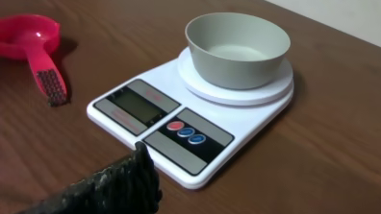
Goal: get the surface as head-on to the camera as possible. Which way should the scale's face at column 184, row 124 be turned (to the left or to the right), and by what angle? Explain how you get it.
Normal (right, down, forward): (-0.08, -0.71, -0.70)
Result: turn it 8 degrees to the right
